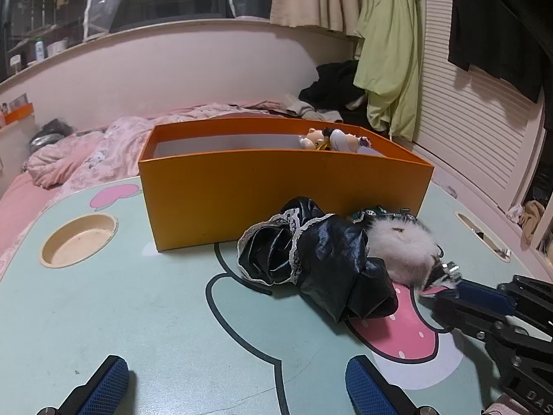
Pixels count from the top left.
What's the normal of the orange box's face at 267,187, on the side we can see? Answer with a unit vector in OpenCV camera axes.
(0.31, 0.52, -0.80)
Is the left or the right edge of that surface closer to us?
the left edge
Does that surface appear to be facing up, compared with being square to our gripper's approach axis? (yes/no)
no
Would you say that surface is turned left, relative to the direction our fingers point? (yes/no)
no
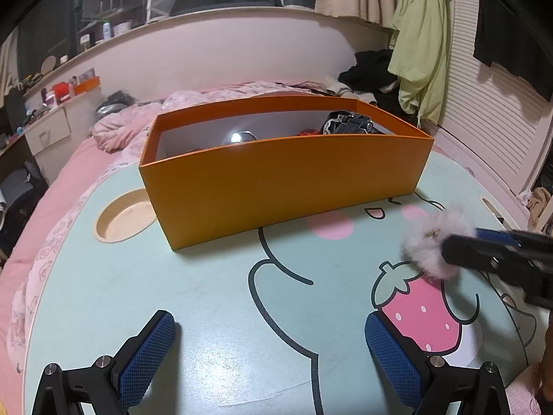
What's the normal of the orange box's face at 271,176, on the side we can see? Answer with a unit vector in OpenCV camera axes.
(0.36, 0.60, -0.71)
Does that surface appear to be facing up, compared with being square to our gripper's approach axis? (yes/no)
no
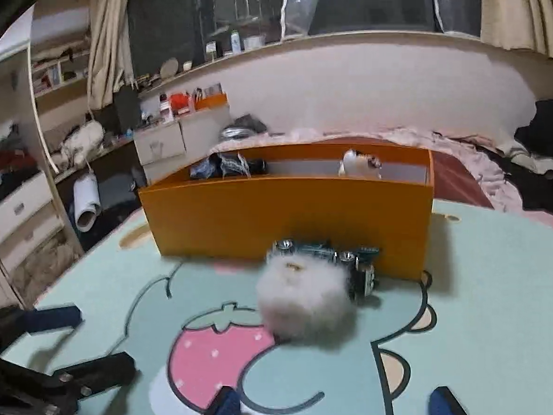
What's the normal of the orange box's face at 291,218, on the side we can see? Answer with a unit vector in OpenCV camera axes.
(-0.42, 0.43, -0.80)
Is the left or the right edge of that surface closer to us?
the right edge
